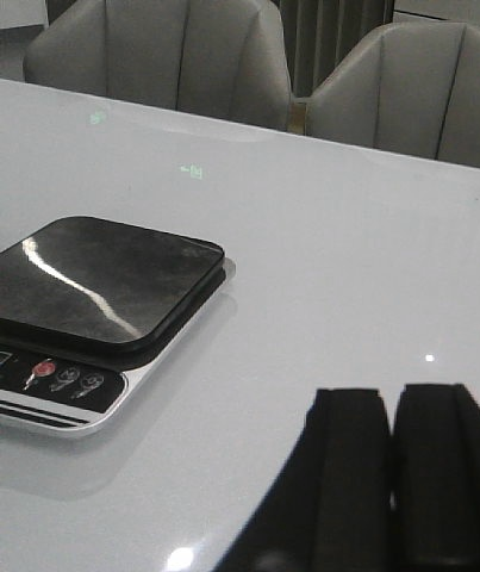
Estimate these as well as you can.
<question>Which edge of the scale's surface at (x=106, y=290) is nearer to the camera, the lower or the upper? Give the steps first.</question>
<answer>Normal (right, down, forward): [0.02, -0.85, -0.52]
Result: the lower edge</answer>
